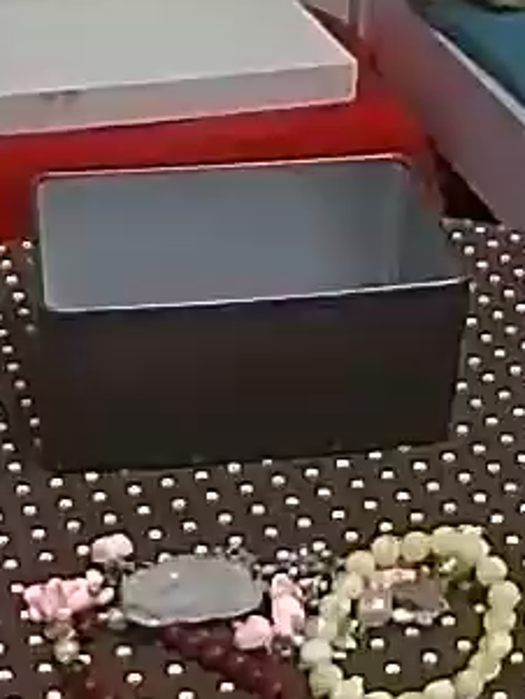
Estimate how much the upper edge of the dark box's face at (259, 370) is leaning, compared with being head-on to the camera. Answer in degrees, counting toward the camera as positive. 36
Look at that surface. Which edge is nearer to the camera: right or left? The left edge.
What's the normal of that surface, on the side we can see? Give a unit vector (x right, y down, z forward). (0.17, 0.56, -0.81)
